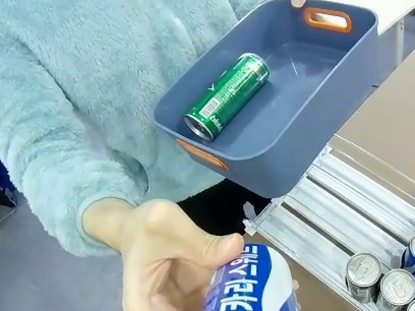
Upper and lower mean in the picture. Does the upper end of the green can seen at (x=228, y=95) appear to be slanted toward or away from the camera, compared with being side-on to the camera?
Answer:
Away.
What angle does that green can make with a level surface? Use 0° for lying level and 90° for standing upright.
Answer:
2 degrees.
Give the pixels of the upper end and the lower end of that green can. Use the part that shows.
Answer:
(x=262, y=59) and (x=194, y=133)
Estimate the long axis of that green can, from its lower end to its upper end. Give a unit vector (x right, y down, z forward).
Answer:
x=0.62, y=-0.75, z=0.22
